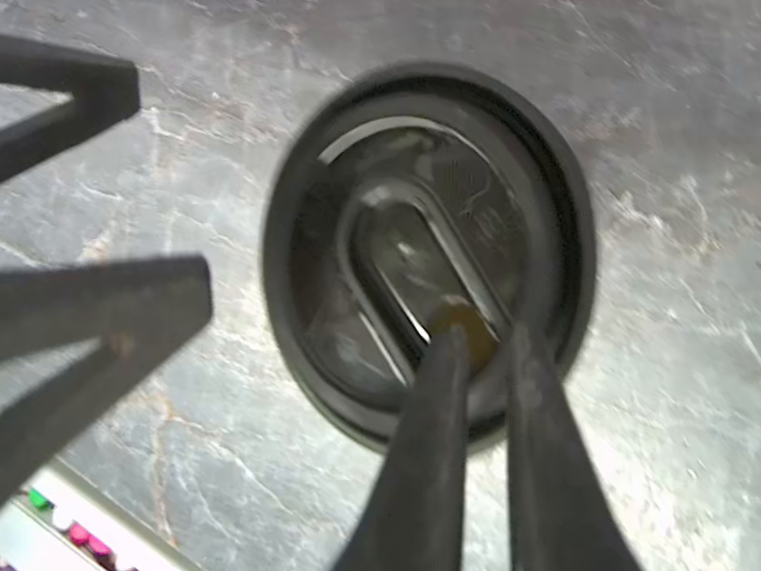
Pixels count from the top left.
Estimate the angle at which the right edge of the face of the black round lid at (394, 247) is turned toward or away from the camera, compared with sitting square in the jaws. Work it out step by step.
Normal (right, down, forward): [-0.38, 0.14, -0.91]
Line between the fingertips: [0.99, 0.02, -0.14]
Result: toward by 14 deg
